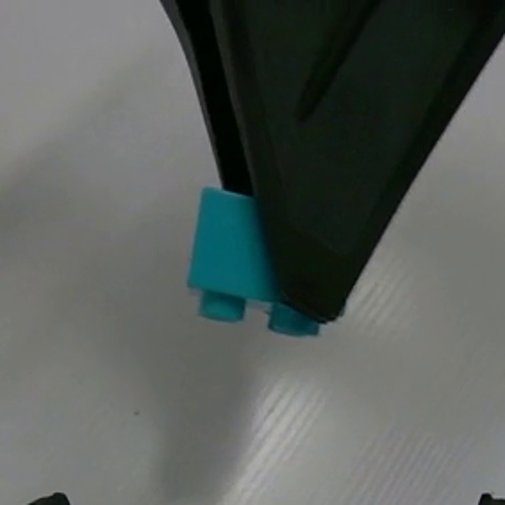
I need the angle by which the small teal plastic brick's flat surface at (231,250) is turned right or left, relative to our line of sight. right by 2 degrees
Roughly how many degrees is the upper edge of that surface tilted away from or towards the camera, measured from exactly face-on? away by 6 degrees
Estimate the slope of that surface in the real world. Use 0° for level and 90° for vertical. 20 degrees
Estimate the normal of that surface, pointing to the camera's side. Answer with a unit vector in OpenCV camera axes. x=0.06, y=-0.11, z=-0.99
